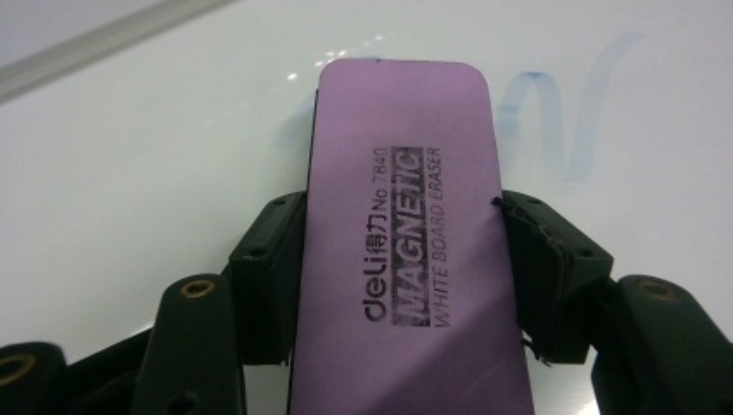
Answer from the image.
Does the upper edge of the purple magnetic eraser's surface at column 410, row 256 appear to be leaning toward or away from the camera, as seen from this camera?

Away

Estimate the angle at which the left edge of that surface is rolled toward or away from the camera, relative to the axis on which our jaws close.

Toward by 3°

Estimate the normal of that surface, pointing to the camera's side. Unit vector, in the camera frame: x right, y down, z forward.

[0.06, -0.37, -0.93]

